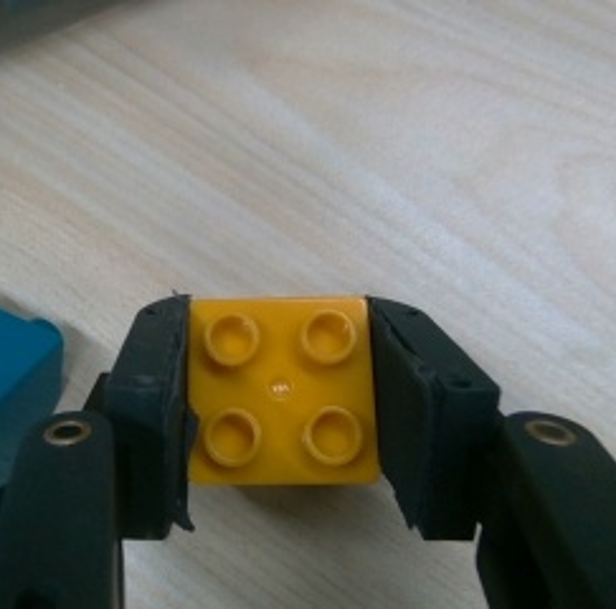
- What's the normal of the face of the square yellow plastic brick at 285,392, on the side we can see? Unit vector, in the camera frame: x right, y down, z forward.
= (0.12, -0.20, -0.97)
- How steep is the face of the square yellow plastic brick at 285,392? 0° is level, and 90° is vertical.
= 3°.
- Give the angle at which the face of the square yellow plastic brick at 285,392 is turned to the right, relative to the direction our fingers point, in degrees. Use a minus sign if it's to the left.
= -2
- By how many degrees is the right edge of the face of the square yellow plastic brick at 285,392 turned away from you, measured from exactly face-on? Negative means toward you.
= 5
